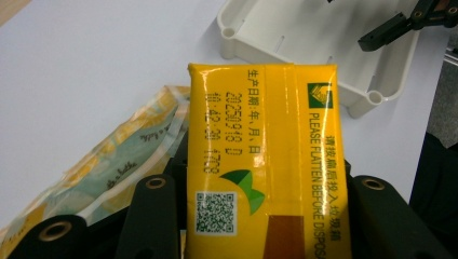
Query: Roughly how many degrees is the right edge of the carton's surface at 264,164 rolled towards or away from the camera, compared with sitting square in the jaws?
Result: 0°
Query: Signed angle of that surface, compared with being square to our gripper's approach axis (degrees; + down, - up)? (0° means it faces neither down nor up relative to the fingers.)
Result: -26
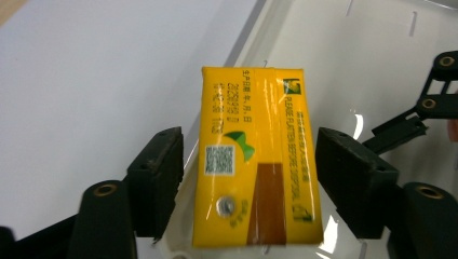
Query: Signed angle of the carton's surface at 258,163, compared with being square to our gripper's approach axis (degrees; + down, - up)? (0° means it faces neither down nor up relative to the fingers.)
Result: -35
